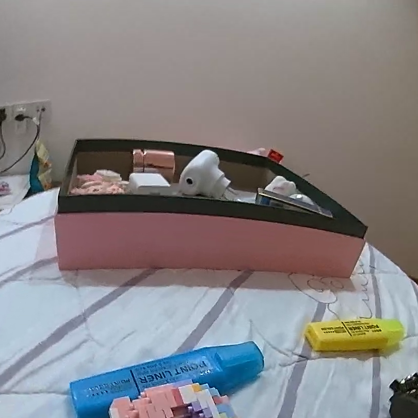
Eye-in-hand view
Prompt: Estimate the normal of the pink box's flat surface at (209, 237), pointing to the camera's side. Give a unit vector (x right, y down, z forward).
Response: (0.31, 0.34, -0.89)

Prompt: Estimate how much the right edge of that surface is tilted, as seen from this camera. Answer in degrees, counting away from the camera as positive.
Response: 20

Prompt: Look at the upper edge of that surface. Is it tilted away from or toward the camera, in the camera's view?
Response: toward the camera

